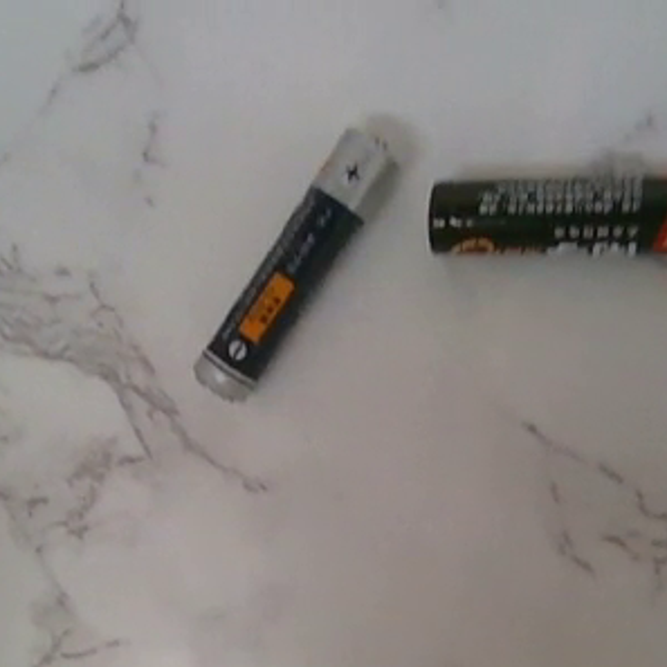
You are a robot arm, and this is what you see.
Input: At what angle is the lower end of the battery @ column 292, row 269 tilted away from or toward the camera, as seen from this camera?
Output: Toward by 2 deg.
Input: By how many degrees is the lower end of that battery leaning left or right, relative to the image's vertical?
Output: Left by 32 deg.
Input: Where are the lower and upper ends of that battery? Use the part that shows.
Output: column 215, row 393 and column 376, row 135
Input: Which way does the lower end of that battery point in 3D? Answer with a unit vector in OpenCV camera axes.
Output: [-0.55, 0.84, 0.00]
